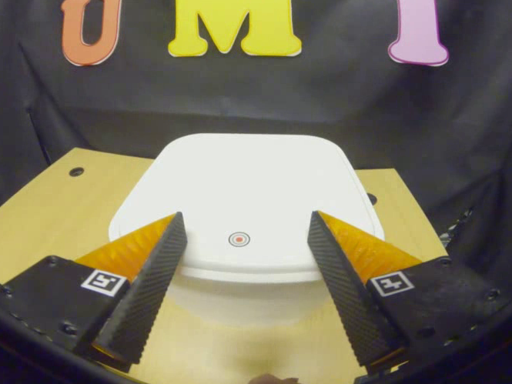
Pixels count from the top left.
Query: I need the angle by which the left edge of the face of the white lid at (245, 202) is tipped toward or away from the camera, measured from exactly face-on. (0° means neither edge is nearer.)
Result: 0 deg.
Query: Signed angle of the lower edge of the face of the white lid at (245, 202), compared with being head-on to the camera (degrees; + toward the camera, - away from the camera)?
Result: 43
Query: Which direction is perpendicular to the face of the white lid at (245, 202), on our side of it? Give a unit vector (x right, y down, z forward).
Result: x=0.03, y=-0.72, z=-0.69
